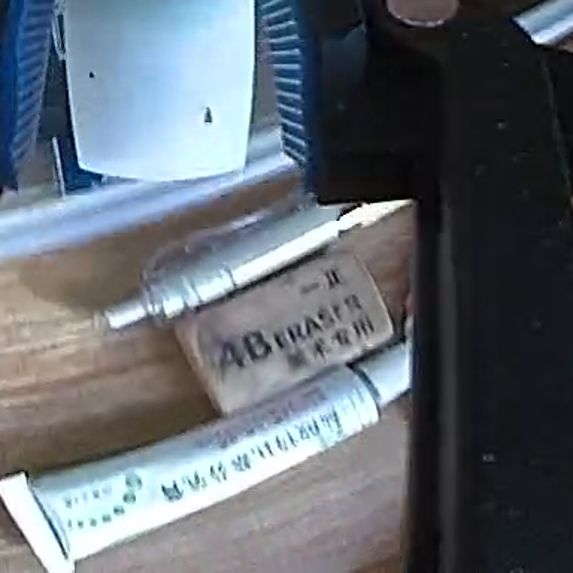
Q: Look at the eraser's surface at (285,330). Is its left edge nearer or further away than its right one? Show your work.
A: Normal (right, down, forward): (0.24, -0.09, -0.97)
Result: nearer
